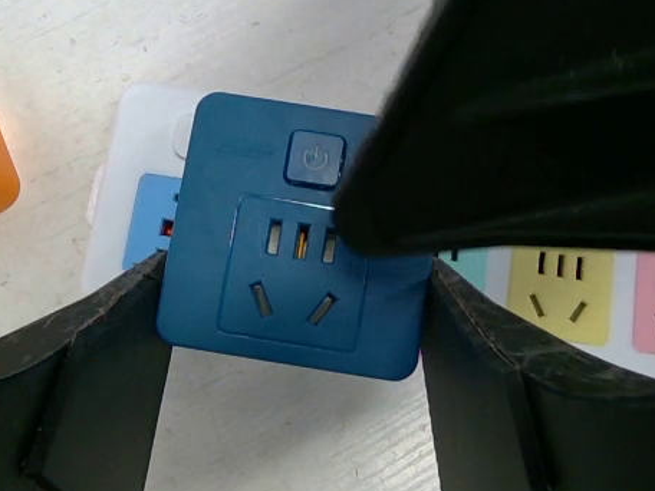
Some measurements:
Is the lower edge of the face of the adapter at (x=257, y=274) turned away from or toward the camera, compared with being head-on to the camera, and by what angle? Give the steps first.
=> Normal (right, down, forward): [0.00, -0.09, -1.00]
Result: 2 degrees toward
